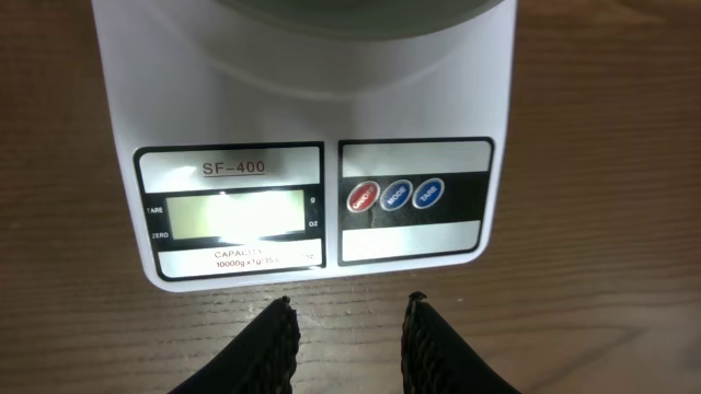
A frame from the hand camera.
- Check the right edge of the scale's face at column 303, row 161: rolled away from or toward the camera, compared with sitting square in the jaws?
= away
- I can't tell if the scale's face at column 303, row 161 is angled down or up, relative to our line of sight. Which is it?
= down
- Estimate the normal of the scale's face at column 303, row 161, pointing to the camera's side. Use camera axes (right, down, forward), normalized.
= [0.20, 0.32, -0.93]
